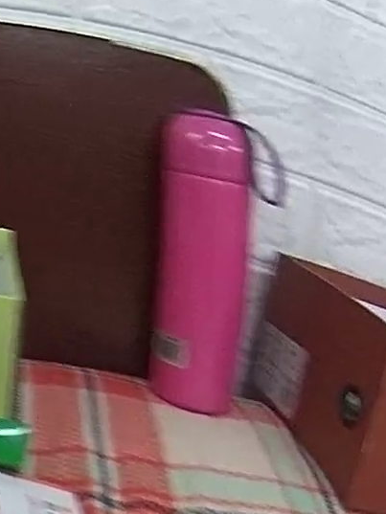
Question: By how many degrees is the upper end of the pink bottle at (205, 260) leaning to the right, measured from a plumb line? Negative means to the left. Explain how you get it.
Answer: Ends: upper (208, 111); lower (188, 409)
Axis, lower to upper (right, down, forward): (0.13, -0.99, -0.10)
Up: (0.22, -0.96, -0.17)
Result: -5

